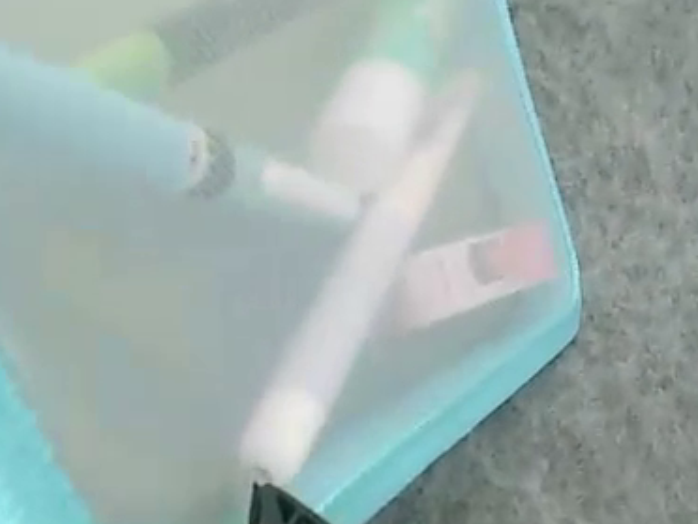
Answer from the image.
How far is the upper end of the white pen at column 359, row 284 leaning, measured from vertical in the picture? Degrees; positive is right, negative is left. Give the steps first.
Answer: Ends: upper column 474, row 73; lower column 254, row 475
Result: 29
